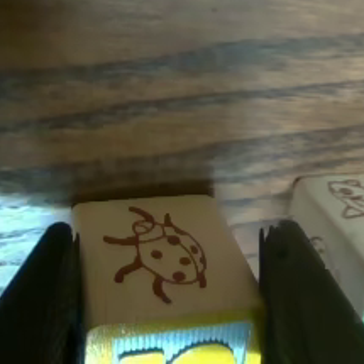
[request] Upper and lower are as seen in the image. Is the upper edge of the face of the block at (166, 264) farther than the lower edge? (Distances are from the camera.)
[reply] Yes
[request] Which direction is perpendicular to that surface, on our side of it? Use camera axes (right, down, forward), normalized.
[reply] (0.06, -0.88, -0.48)
